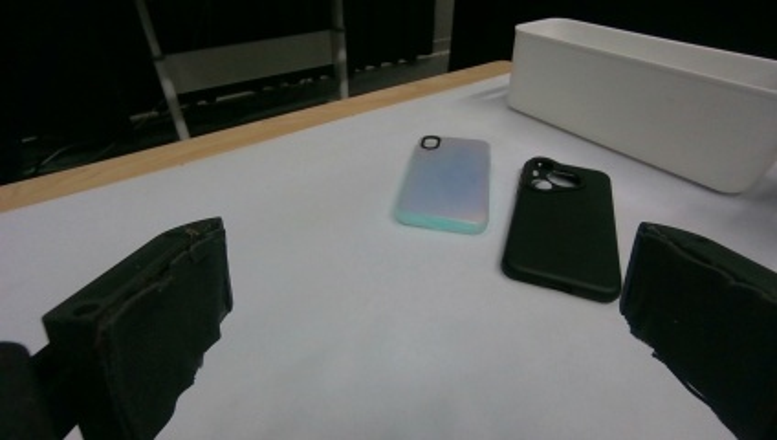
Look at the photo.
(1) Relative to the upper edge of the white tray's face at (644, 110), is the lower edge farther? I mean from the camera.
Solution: Yep
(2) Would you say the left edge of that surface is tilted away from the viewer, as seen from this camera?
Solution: Yep
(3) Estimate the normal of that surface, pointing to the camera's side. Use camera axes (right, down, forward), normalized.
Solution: (-0.79, 0.41, -0.46)
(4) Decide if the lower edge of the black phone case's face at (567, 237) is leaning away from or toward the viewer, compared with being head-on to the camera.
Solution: Toward
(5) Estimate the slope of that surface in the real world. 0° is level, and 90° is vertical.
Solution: 1 deg
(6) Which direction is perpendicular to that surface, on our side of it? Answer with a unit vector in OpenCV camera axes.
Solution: (0.01, -0.78, -0.62)
